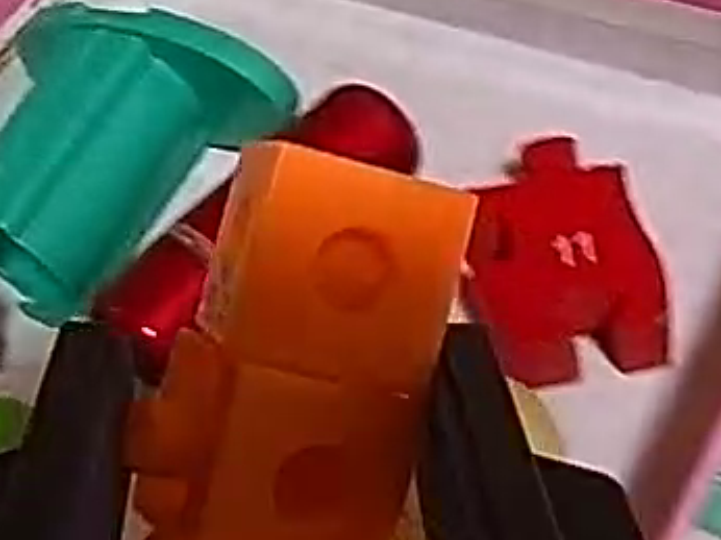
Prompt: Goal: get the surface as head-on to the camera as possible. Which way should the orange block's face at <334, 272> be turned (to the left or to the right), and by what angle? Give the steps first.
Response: Normal (right, down, forward): (0.11, 0.04, -0.99)
Result: Turn it 5 deg left

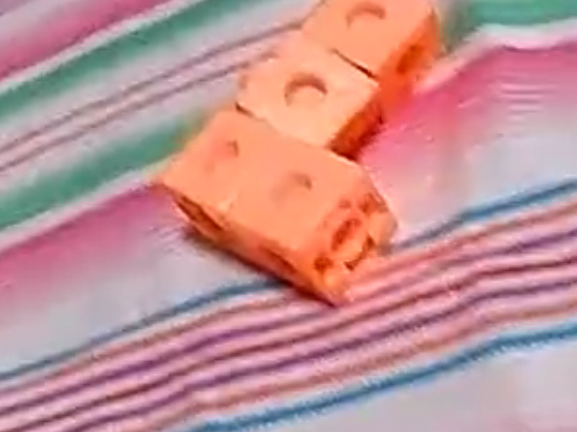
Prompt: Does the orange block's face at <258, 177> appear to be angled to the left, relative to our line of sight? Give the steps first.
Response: Normal (right, down, forward): (-0.41, -0.52, -0.74)
Result: Yes

